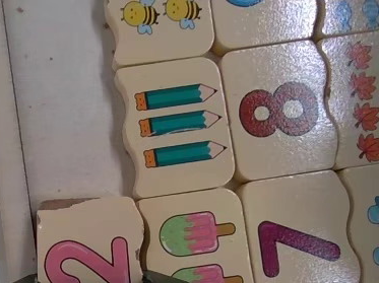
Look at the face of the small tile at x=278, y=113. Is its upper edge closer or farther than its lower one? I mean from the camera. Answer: Farther
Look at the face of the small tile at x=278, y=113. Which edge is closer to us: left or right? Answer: Left
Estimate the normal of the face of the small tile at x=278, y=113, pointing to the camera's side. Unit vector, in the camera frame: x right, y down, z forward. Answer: (0.28, -0.23, -0.93)
